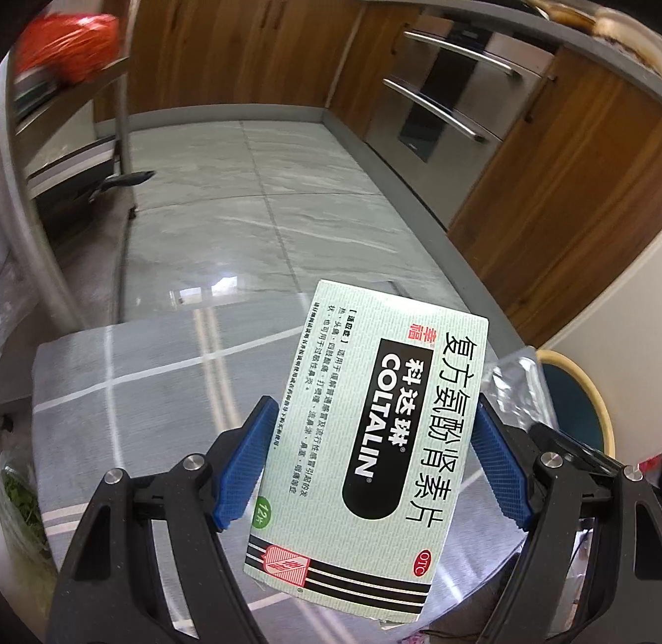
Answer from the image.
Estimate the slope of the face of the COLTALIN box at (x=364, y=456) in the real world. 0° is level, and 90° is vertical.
22°
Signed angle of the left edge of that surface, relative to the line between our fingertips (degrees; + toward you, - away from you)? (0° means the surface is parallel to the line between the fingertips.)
0
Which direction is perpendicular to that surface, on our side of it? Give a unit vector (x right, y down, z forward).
[-0.11, -0.43, -0.90]
